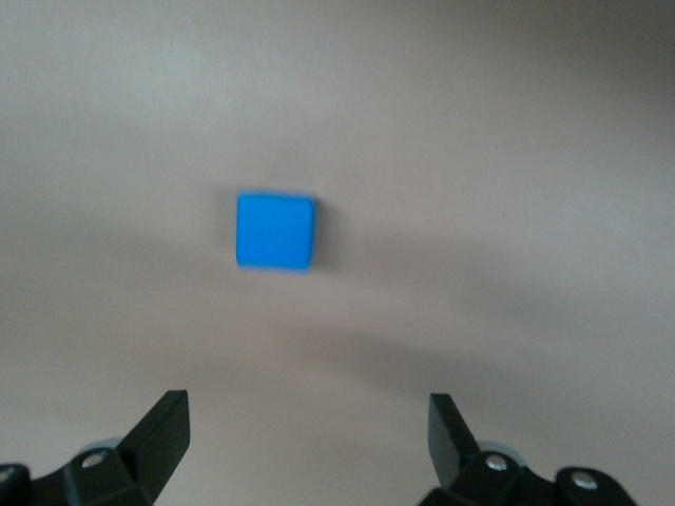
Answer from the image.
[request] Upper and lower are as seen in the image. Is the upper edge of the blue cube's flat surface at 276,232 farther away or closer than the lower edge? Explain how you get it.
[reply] Normal (right, down, forward): (-0.02, 0.23, -0.97)
Result: closer
